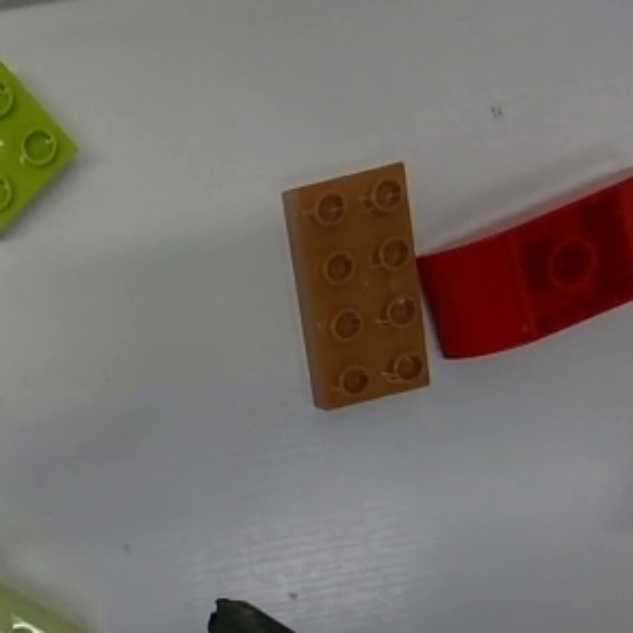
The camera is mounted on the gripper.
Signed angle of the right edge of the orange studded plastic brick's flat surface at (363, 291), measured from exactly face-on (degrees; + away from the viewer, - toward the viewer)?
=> 24
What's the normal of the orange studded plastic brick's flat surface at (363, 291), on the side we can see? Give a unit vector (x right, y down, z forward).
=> x=0.36, y=0.01, z=-0.93
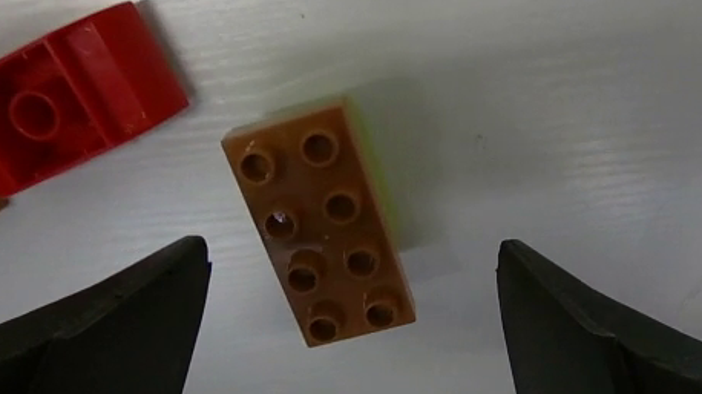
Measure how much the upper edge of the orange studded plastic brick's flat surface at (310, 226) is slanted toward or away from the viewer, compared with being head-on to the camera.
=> Toward by 27 degrees.
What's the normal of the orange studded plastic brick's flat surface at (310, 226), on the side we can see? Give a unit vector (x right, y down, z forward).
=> x=-0.05, y=0.41, z=-0.91
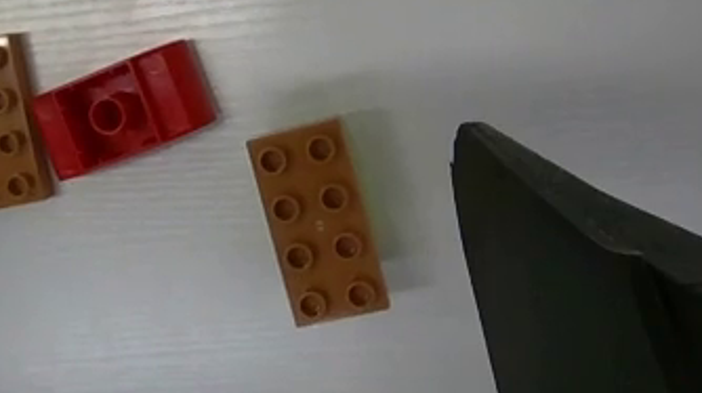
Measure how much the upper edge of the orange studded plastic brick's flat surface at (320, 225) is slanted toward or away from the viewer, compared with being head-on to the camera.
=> Toward by 16 degrees.
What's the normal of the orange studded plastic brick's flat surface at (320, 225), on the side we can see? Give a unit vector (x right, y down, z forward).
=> x=-0.03, y=0.23, z=-0.97
